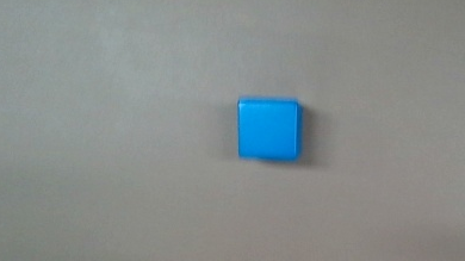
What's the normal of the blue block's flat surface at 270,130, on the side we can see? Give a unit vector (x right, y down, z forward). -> (-0.22, 0.02, -0.97)
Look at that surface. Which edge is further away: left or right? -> The left edge
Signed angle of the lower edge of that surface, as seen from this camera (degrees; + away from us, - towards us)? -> 1
